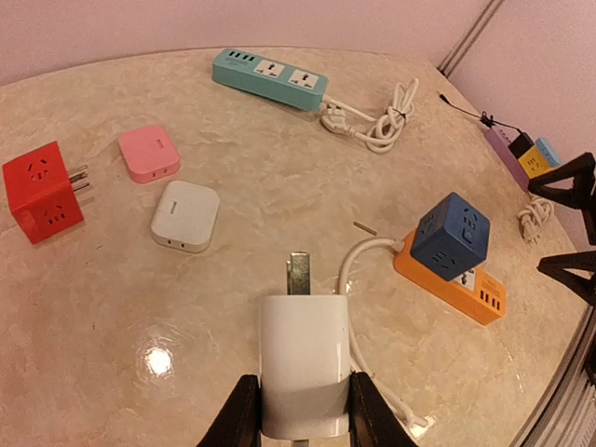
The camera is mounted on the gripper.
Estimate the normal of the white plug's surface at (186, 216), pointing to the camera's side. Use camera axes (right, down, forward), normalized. (0.32, -0.51, -0.80)
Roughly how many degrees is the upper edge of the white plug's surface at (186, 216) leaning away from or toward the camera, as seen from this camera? 32 deg away from the camera
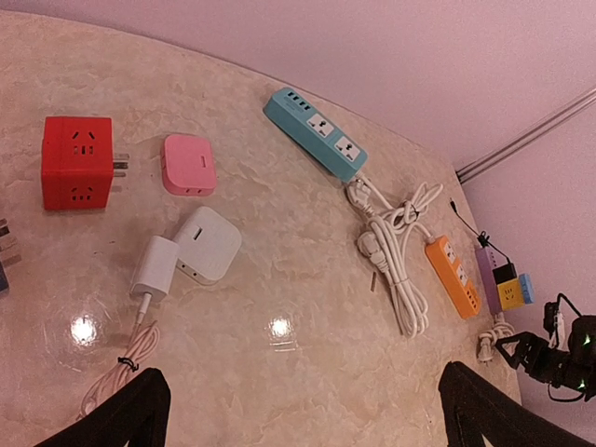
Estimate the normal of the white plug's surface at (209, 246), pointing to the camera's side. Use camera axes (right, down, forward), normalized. (0.57, -0.42, -0.71)
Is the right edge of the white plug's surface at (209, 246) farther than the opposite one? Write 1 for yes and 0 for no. 1
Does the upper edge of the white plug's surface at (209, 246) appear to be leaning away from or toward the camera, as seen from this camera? Away from the camera
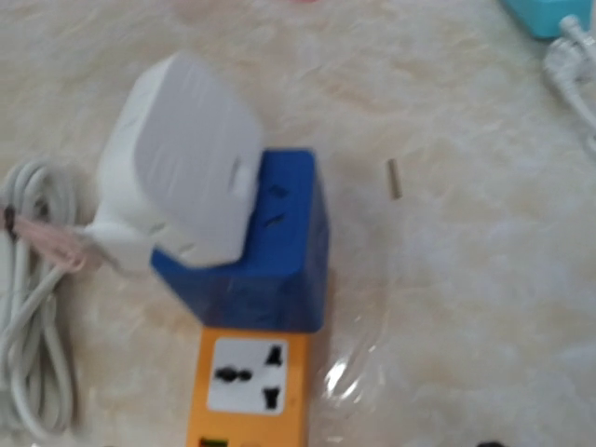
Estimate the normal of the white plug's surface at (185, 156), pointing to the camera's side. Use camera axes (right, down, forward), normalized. (0.83, -0.20, -0.51)
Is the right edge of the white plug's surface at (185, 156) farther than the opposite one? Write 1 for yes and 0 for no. 1
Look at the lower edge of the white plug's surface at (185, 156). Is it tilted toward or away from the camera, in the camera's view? Toward the camera
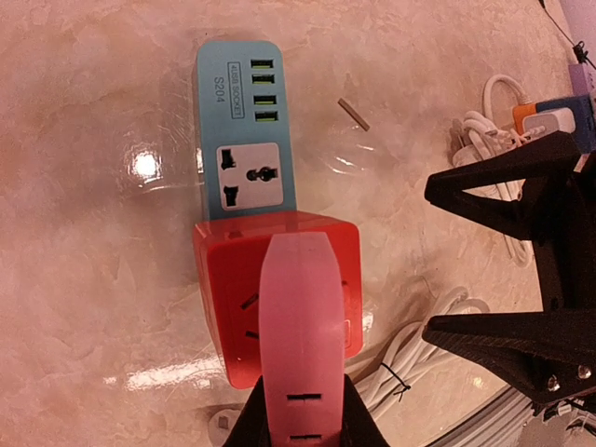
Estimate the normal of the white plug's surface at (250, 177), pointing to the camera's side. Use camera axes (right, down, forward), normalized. (0.35, 0.05, -0.94)
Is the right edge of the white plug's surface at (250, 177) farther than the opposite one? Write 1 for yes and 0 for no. 1
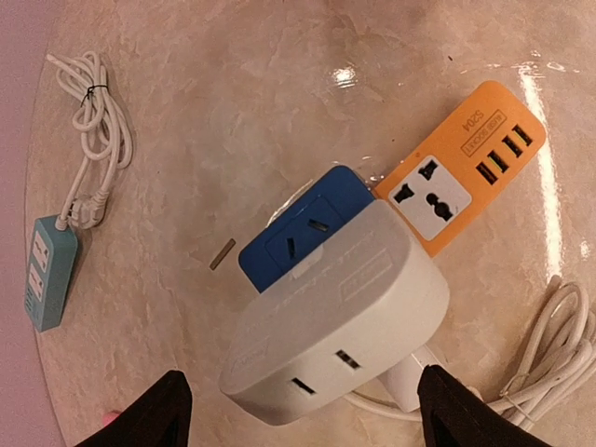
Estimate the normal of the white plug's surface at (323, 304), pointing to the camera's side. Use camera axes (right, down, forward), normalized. (-0.68, -0.70, -0.21)
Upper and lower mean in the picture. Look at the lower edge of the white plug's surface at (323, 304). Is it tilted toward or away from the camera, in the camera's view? Toward the camera
